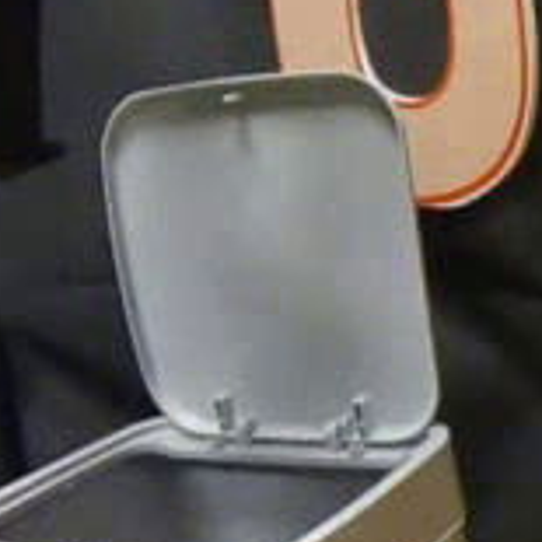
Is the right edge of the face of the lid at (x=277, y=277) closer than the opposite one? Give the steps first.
Normal (right, down, forward): [-0.53, 0.20, -0.83]
Result: Yes.
